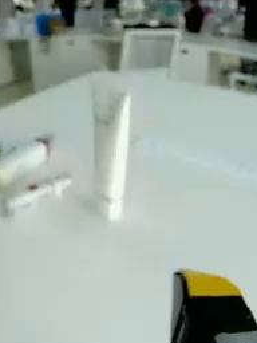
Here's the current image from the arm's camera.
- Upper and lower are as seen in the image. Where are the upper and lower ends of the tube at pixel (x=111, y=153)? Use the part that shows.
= (x=110, y=85) and (x=108, y=220)
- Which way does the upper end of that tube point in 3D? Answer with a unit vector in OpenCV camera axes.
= [0.05, -0.87, -0.49]
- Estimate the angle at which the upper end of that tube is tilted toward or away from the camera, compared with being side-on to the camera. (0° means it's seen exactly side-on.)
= 27° toward
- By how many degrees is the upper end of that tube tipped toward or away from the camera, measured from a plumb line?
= 3° away
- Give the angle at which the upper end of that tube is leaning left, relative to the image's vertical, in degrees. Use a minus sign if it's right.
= -1
